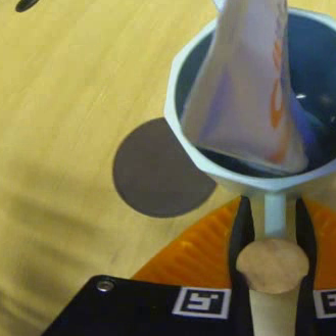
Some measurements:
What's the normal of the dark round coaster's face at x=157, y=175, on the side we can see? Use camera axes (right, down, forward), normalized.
[-0.38, -0.27, -0.88]

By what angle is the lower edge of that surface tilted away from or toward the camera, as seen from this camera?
16° toward

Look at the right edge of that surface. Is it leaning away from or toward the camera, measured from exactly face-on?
toward

